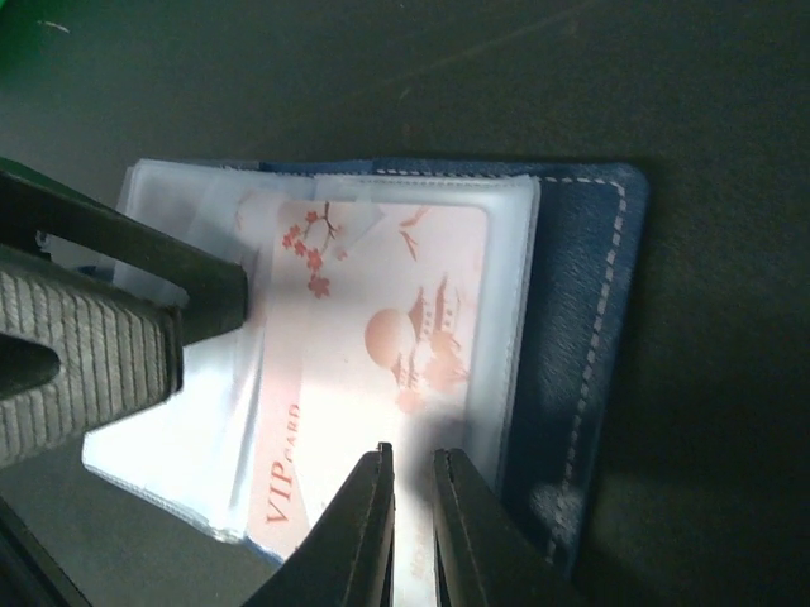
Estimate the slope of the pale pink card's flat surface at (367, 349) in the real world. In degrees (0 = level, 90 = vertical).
3 degrees
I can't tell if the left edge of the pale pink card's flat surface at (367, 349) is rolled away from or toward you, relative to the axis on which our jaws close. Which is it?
away
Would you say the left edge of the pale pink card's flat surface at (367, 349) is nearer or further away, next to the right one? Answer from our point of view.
further away
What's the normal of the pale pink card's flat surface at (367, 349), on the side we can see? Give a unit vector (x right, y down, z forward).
(-0.50, -0.08, -0.87)
